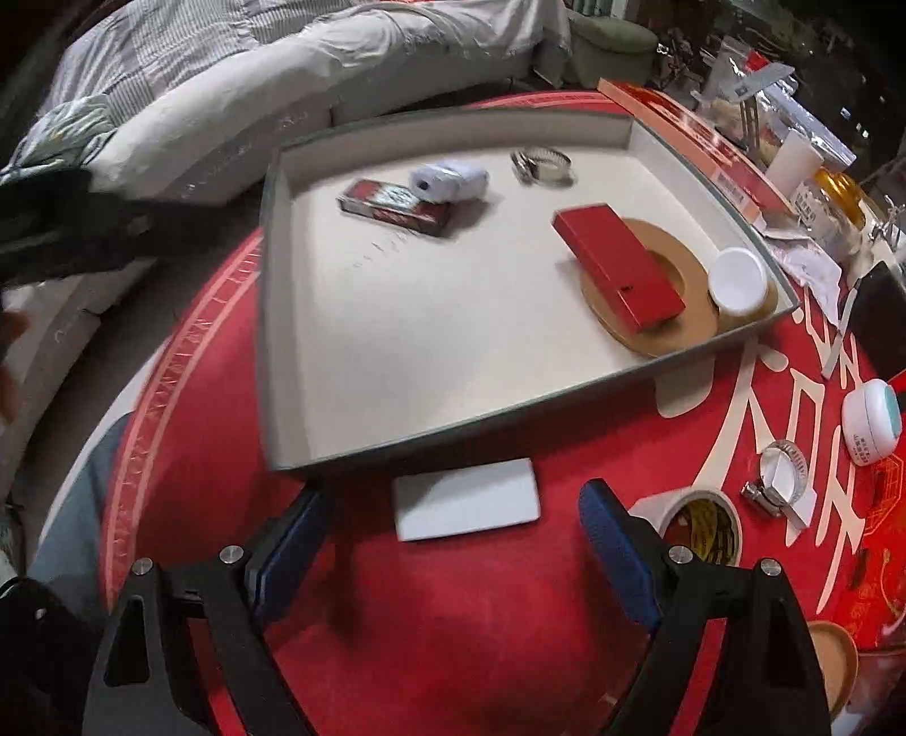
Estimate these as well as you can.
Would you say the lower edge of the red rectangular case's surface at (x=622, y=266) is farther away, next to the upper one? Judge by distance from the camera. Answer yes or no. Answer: No
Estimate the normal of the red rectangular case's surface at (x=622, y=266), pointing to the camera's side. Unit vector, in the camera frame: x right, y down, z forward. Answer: (-0.01, -0.40, -0.92)
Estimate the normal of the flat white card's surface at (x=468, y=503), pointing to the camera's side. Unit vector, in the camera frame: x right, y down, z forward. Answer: (0.00, -0.43, -0.90)
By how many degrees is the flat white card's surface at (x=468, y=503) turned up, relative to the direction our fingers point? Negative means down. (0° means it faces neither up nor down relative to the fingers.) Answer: 37
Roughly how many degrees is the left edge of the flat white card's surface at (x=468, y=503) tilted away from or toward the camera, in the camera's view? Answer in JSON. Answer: {"direction": "toward", "degrees": 3}
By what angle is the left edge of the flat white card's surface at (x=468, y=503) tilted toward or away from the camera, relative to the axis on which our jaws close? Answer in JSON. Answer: {"direction": "toward", "degrees": 1}
